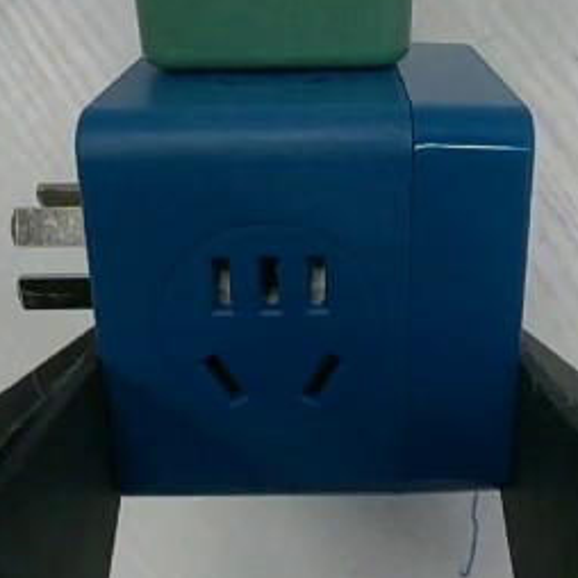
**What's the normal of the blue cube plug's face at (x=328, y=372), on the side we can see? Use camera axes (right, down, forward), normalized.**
(-0.04, 0.39, -0.92)

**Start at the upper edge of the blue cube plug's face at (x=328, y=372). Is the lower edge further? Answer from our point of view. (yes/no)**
Yes

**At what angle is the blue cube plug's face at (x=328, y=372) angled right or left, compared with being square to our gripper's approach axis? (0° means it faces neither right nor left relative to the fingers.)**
0°

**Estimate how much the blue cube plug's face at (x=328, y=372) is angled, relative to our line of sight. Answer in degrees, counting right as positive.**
0

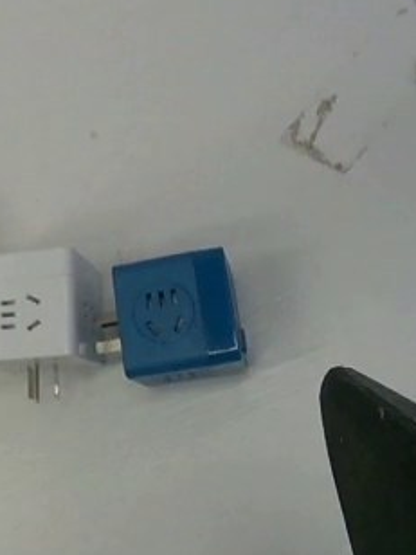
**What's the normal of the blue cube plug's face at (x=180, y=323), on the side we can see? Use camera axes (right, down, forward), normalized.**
(-0.10, -0.17, -0.98)

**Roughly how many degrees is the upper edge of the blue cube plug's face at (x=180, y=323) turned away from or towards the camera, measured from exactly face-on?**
6° away from the camera

